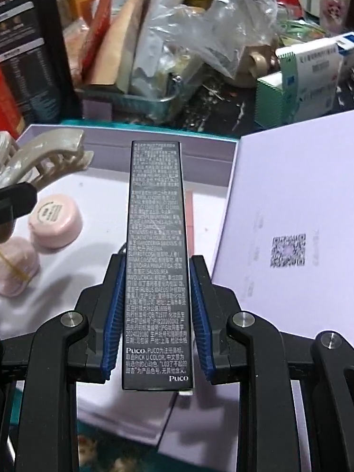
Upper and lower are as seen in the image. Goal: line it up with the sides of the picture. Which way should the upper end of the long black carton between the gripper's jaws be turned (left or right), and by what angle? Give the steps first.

Ends: upper [159, 141]; lower [153, 392]
Result: turn it 1° left

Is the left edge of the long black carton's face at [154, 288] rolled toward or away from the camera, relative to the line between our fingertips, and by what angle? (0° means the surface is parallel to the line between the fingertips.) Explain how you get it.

Normal (right, down, forward): x=0.06, y=-0.46, z=-0.89
Line between the fingertips: x=1.00, y=0.00, z=0.07
Result: 0°

